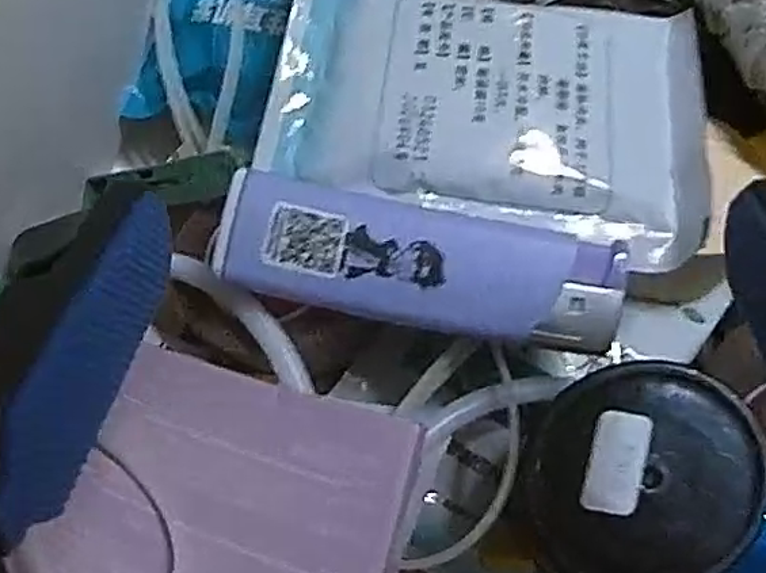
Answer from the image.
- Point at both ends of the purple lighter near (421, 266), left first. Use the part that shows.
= (220, 221) and (625, 298)
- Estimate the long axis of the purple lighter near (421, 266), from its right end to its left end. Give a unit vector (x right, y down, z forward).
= x=-0.98, y=-0.20, z=-0.01
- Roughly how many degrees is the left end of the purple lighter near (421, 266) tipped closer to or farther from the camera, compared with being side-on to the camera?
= 3 degrees closer to the camera
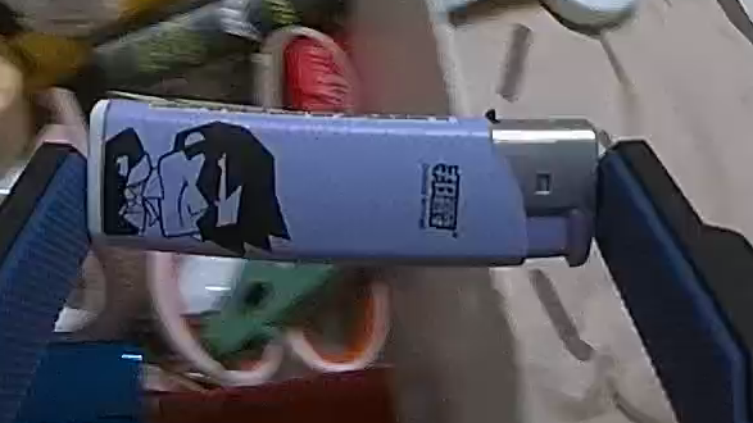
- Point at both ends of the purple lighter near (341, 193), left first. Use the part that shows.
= (83, 173) and (600, 195)
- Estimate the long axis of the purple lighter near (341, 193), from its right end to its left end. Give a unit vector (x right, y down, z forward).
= x=-1.00, y=-0.04, z=-0.05
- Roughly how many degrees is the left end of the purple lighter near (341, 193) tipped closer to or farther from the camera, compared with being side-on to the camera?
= 1 degree closer to the camera
